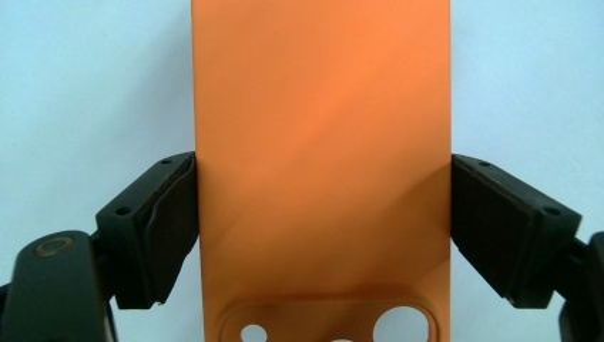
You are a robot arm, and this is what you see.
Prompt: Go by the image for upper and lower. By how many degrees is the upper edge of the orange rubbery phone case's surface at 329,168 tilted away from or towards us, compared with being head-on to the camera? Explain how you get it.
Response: Normal (right, down, forward): [0.02, 0.05, -1.00]
Result: towards us by 2 deg

